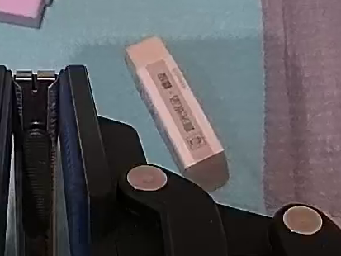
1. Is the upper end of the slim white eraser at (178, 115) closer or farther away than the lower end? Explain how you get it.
Ends: upper (139, 40); lower (215, 191)
Axis, lower to upper (right, down, forward): [-0.43, -0.86, 0.26]
Result: farther away
